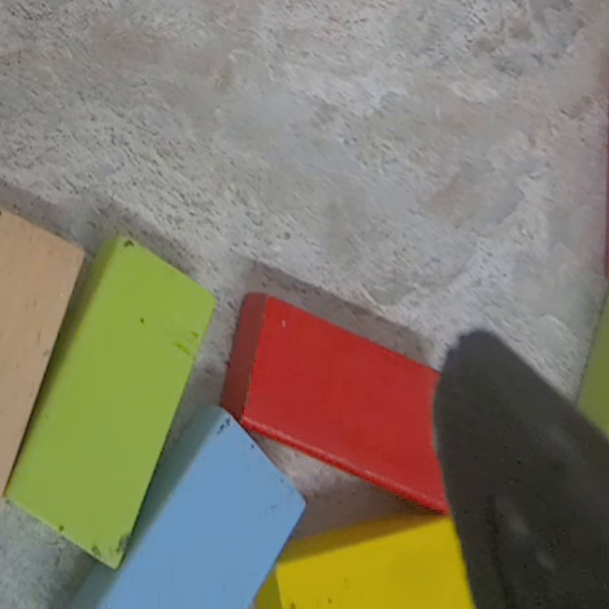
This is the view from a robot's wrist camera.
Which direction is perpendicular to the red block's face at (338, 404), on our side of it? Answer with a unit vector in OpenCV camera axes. x=0.50, y=-0.02, z=-0.87
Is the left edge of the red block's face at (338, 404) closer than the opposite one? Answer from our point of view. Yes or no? Yes
